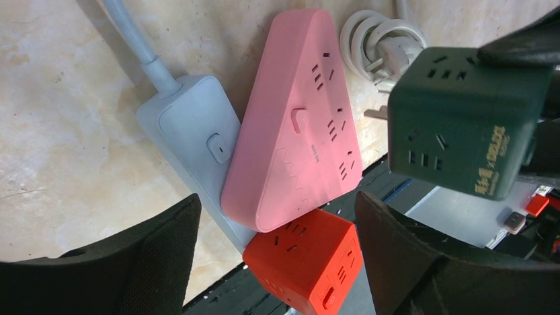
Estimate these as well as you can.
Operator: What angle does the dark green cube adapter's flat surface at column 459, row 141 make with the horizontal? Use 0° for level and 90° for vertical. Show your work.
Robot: Normal (right, down, forward): x=-0.62, y=0.58, z=-0.53
Up: x=0.52, y=0.42, z=-0.75
Result: 71°
